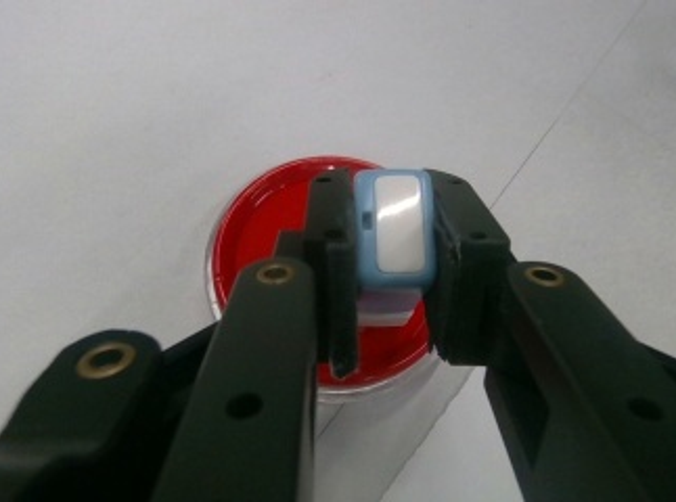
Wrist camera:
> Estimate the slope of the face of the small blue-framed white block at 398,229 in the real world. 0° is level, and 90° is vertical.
15 deg
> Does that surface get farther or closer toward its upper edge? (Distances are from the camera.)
Farther
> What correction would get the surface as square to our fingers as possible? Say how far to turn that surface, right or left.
Turn it 2 deg right
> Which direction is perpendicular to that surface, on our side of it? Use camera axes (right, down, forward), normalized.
x=-0.07, y=-0.28, z=-0.96
